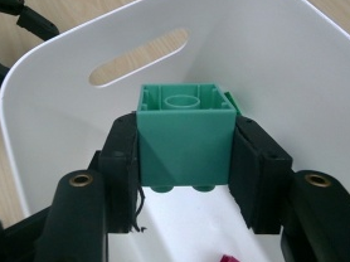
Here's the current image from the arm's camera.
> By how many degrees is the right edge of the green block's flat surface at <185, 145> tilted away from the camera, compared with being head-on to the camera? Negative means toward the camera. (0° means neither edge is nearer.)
6
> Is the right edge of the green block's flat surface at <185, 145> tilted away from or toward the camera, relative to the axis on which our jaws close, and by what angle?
0°
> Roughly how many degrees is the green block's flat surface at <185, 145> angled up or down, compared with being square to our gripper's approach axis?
0°
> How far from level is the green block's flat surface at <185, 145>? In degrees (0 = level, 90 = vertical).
45°
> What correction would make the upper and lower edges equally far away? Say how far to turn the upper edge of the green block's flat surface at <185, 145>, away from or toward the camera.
turn it away from the camera by 24°
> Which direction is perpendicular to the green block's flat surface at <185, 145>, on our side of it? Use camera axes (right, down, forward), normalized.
x=0.06, y=0.36, z=-0.93
